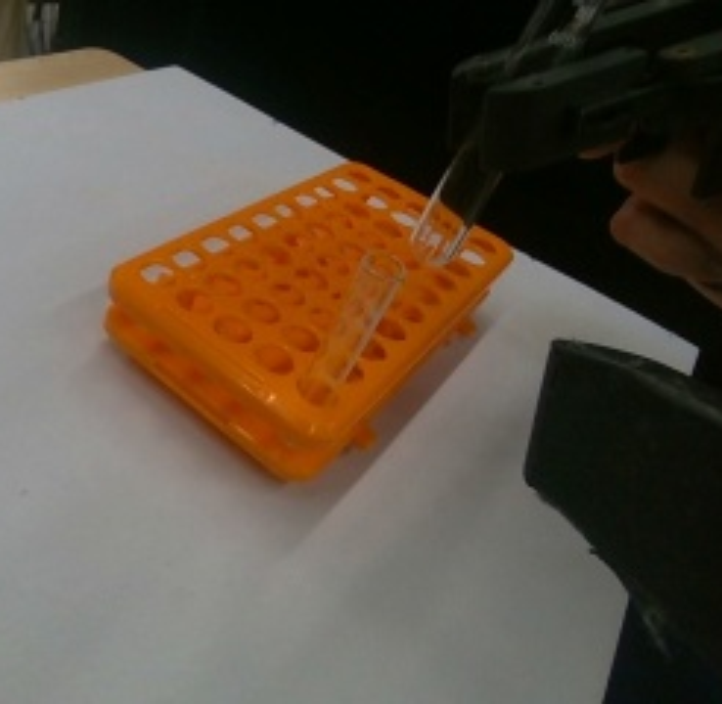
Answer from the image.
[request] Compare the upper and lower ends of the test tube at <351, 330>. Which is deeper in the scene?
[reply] lower
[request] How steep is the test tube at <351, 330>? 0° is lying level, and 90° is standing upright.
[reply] 83 degrees
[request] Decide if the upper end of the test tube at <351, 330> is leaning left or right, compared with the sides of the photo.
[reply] right
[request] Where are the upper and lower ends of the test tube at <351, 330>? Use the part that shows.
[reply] <390, 255> and <313, 402>
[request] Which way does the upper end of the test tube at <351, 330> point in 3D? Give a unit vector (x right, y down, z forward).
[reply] (0.35, -0.65, -0.68)
